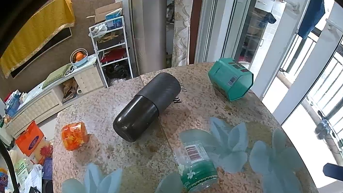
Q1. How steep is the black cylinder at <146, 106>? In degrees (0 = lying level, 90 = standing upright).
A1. 6 deg

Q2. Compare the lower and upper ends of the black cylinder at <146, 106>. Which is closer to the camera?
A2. lower

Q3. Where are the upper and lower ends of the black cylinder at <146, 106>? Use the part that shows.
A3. <174, 77> and <121, 137>

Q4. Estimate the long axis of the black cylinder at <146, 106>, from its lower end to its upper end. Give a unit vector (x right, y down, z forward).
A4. [0.54, -0.64, 0.55]

